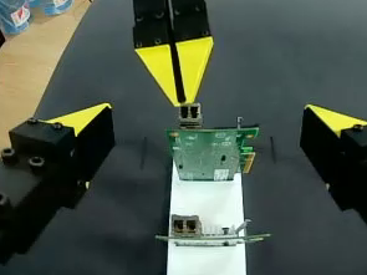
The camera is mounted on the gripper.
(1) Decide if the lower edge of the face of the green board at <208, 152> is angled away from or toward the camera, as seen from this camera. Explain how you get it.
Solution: Normal (right, down, forward): x=-0.05, y=0.90, z=-0.43
Result: Away from the camera.
